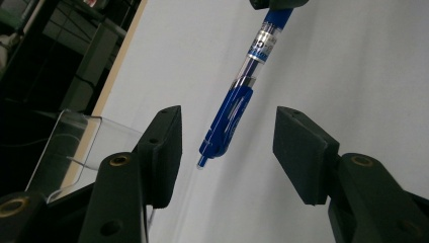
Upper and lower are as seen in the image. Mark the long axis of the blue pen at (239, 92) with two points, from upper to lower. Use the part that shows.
(281, 4) and (202, 170)
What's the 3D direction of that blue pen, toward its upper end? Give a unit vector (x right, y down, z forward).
[0.41, -0.89, -0.20]
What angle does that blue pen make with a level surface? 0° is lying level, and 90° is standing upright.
12°.
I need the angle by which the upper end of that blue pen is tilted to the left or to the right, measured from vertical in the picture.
Right by 25°.
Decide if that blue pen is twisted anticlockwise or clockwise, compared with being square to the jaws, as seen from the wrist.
Clockwise.
